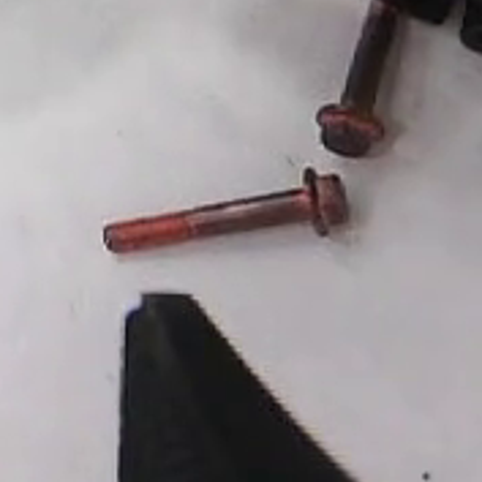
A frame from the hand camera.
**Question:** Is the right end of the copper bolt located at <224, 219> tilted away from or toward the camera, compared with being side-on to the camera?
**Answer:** toward the camera

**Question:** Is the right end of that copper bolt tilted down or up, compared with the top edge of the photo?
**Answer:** up

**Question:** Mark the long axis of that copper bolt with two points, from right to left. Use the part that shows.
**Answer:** <347, 197> and <104, 241>

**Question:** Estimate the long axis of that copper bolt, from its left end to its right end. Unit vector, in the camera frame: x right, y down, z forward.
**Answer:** (0.96, -0.19, -0.20)

